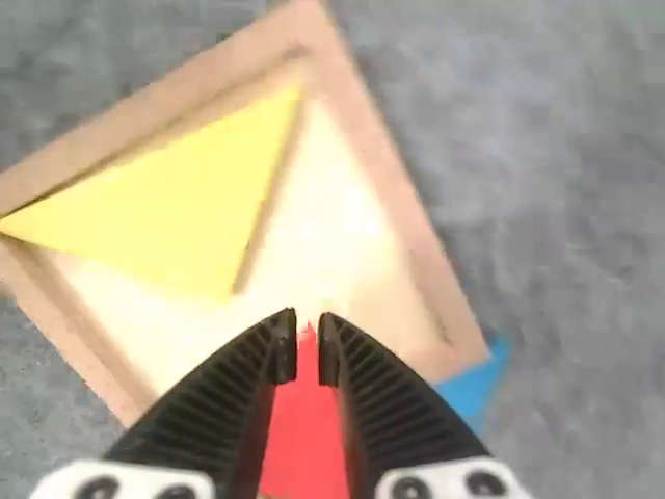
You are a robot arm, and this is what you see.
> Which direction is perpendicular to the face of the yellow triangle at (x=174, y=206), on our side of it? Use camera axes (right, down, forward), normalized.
x=0.04, y=0.28, z=-0.96
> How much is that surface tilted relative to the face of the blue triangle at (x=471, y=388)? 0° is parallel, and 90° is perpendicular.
3 deg
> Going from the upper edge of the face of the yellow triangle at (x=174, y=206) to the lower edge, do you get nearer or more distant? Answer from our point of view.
more distant
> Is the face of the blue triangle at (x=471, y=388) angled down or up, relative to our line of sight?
down
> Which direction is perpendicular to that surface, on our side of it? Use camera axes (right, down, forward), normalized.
x=0.04, y=0.33, z=-0.94
